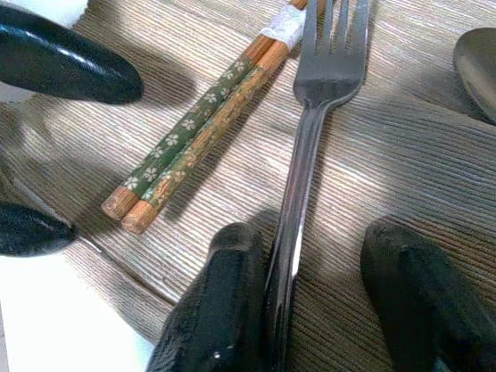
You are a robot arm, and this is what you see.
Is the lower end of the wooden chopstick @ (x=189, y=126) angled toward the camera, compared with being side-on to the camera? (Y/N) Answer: Y
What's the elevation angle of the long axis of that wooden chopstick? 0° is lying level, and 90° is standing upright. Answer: 2°.
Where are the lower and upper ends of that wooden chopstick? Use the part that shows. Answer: (x=110, y=217) and (x=269, y=35)
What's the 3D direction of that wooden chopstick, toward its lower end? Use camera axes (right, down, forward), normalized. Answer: (-0.56, 0.76, -0.34)
